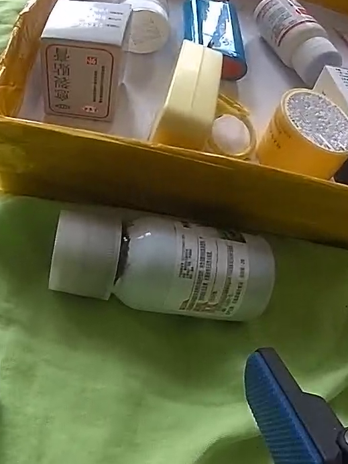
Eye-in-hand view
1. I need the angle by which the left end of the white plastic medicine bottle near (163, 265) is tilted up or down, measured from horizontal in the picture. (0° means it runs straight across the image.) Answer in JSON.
{"direction": "up", "degrees": 10}
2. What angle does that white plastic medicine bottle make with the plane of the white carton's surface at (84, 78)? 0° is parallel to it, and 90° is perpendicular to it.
1 deg
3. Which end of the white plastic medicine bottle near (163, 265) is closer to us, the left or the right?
the left end
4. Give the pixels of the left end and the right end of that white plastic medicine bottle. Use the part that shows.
(53, 246) and (273, 284)
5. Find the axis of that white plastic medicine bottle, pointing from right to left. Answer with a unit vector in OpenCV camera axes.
[-0.97, -0.18, -0.18]
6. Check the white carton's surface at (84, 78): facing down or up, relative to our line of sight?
down
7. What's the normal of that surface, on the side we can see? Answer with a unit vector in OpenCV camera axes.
[-0.04, 0.86, -0.52]
